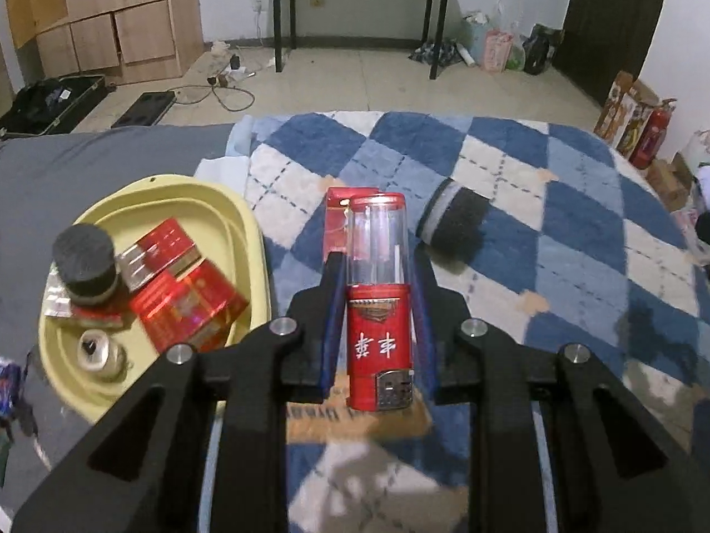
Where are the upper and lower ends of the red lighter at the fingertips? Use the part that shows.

x=376, y=193 and x=384, y=411

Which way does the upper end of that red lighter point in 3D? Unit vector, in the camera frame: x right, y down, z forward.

[-0.01, -0.99, 0.17]

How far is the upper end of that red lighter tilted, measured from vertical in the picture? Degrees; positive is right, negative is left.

-2

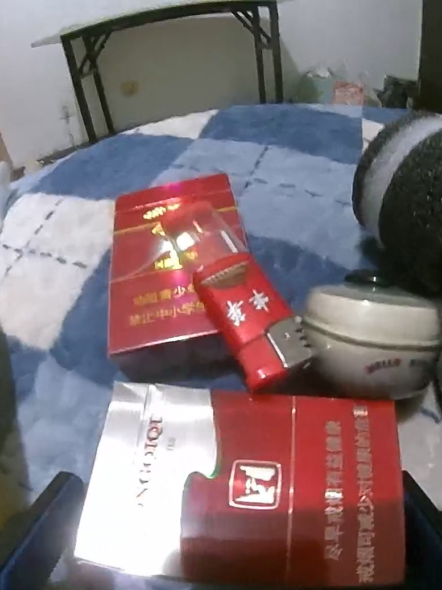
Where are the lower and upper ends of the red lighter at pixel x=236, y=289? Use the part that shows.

x=288, y=377 and x=182, y=204

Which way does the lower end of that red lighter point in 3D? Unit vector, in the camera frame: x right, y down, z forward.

[0.39, 0.69, -0.61]

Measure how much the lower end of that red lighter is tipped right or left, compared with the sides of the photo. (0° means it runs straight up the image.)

Right by 31°

